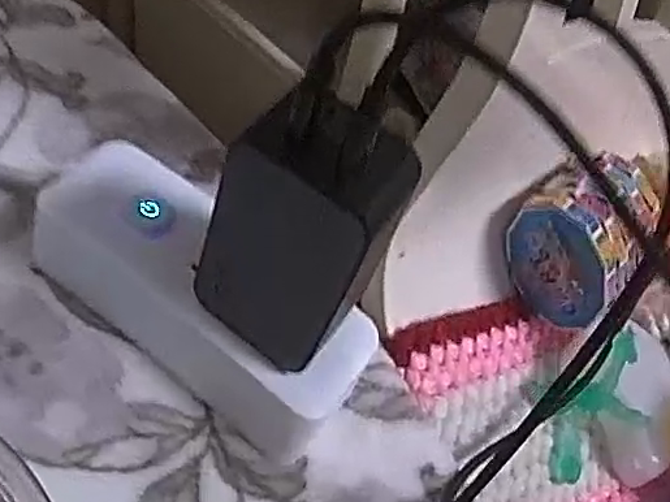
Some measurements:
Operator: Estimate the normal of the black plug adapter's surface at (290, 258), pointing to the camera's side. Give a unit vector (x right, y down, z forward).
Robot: x=-0.44, y=0.54, z=-0.71
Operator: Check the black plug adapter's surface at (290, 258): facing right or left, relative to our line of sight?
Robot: Left.
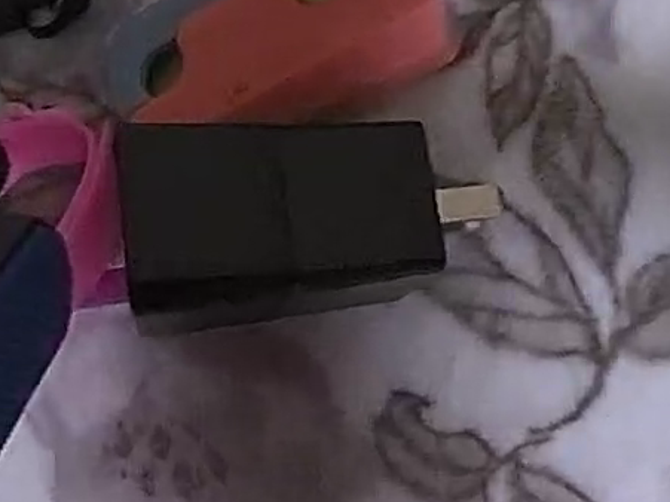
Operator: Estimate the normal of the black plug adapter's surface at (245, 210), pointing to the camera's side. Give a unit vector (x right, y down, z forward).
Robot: x=0.13, y=-0.21, z=-0.97
